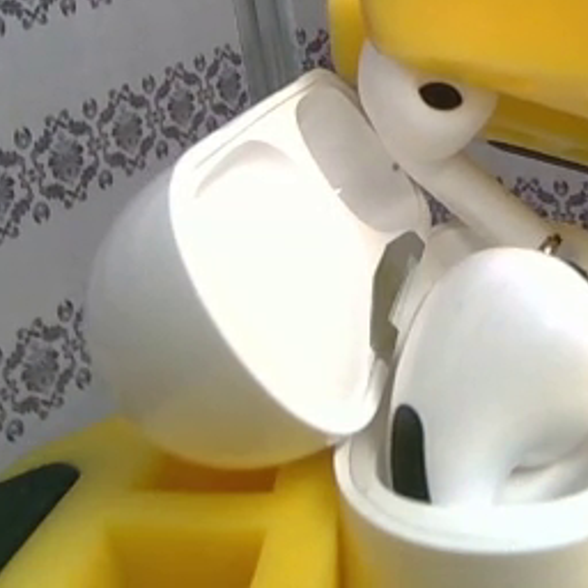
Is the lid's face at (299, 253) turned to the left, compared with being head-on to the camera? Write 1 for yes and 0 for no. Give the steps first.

Normal (right, down, forward): (0.73, -0.48, -0.48)
Result: 0

